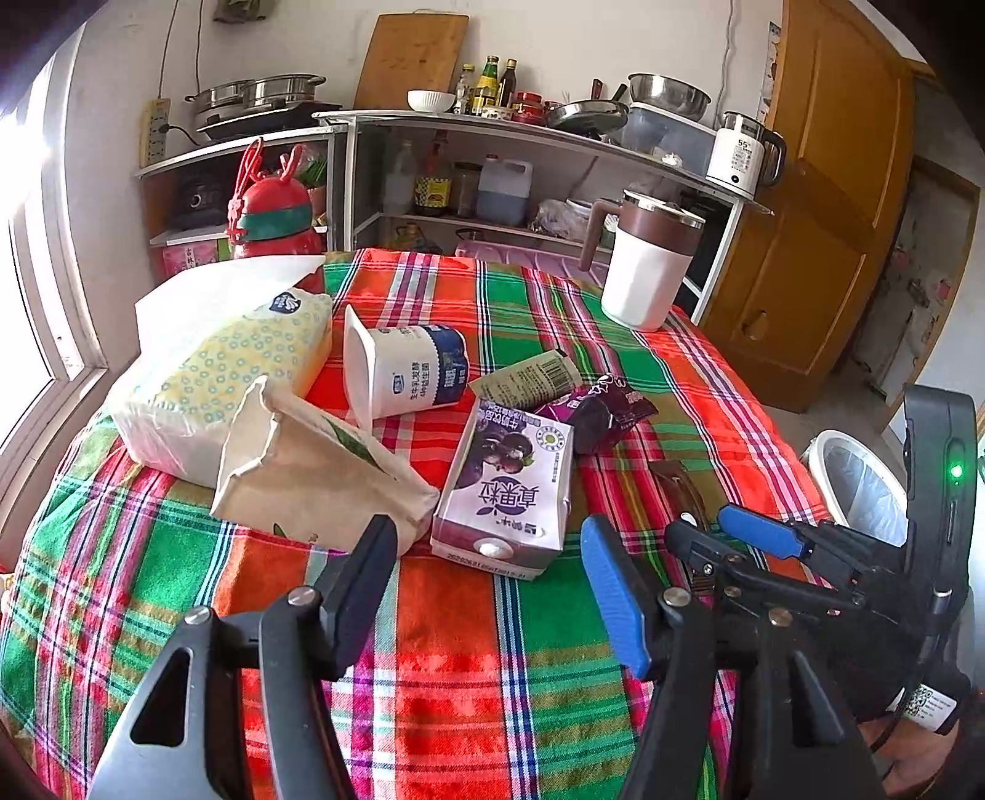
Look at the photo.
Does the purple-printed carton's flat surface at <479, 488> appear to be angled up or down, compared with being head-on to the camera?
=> Up
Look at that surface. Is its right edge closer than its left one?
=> No
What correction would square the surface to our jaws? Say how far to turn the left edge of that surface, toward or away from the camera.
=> Turn it away from the camera by 14 deg
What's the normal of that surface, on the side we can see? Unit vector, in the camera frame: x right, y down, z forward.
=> [0.27, -0.71, -0.66]
